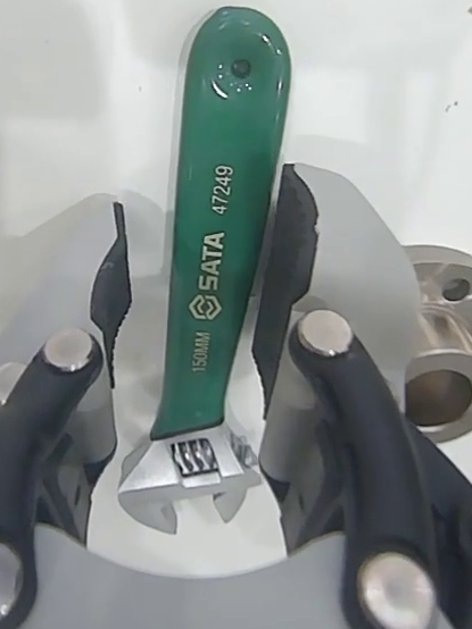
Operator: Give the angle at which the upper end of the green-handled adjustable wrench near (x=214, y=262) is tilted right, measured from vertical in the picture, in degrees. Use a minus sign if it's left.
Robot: 7
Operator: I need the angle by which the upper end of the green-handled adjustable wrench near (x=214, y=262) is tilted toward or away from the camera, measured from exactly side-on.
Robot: Toward the camera by 38°
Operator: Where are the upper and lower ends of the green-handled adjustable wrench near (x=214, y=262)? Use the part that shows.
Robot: (x=244, y=8) and (x=179, y=533)
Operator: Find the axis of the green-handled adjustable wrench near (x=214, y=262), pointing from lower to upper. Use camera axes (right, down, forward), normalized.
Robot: [0.13, -0.81, -0.58]
